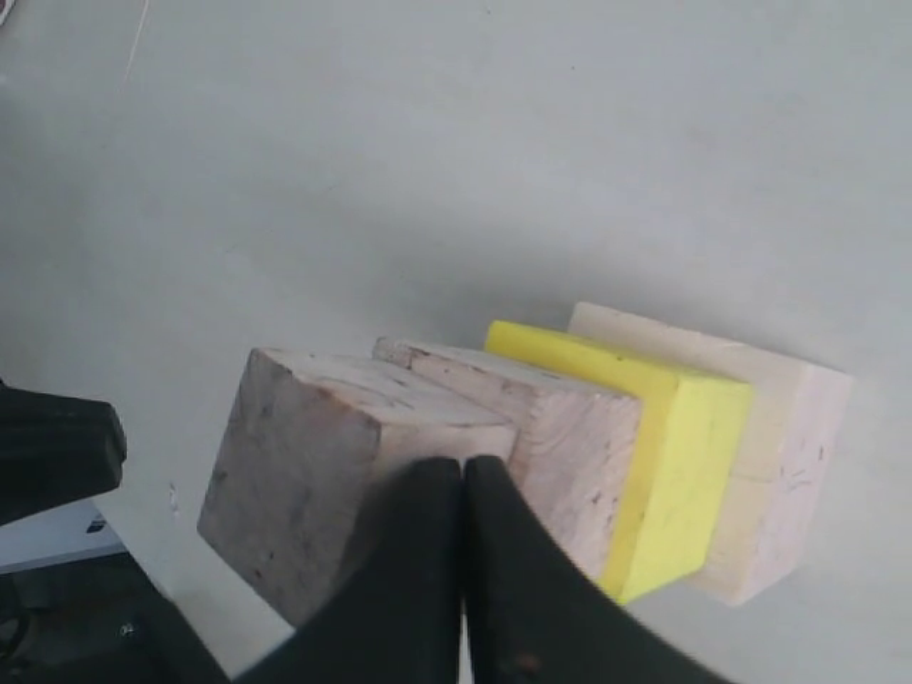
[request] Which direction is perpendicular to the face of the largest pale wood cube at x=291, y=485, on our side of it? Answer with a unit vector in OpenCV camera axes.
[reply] (-0.66, -0.09, -0.75)
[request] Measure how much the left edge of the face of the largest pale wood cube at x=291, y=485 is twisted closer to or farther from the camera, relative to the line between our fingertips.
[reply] farther from the camera by 42 deg
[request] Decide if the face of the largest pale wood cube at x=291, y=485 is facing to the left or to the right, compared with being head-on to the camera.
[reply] to the left
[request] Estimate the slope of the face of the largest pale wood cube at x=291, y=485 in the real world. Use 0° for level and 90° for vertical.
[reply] 2 deg
